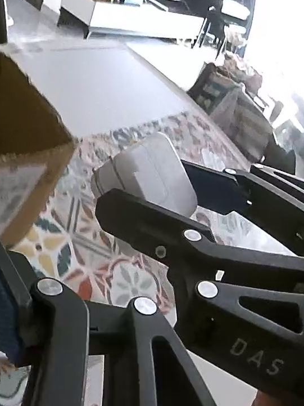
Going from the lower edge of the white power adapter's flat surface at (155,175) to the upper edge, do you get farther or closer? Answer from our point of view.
farther
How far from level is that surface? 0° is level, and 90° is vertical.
19 degrees
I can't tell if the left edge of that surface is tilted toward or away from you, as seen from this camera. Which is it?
toward me
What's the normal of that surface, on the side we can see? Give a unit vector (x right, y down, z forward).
(0.73, -0.34, -0.59)
